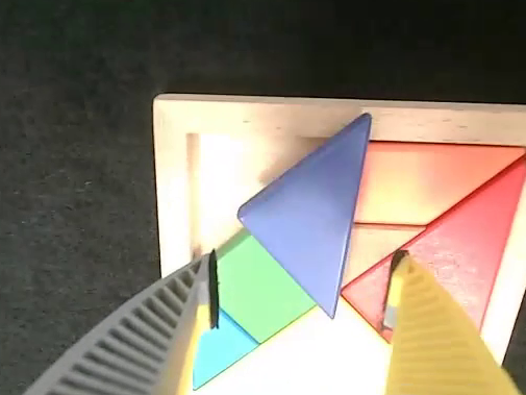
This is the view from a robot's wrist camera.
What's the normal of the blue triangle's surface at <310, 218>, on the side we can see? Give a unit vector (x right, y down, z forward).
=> (-0.08, 0.36, -0.93)
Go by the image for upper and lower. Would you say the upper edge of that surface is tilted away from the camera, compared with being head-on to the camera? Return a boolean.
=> false
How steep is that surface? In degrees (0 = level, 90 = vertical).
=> 4 degrees
